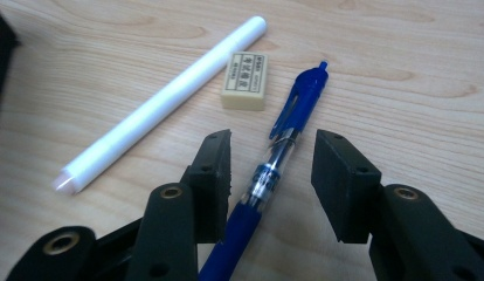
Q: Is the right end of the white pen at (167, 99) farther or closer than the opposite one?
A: farther
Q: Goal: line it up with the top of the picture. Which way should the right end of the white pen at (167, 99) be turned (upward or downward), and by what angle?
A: turn it down by 40°
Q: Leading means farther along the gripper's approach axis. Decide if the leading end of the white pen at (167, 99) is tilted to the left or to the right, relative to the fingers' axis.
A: right
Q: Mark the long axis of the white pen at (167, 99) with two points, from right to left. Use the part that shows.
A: (264, 19) and (58, 191)
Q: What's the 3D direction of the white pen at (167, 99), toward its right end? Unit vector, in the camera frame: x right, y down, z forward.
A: (0.65, -0.68, 0.33)
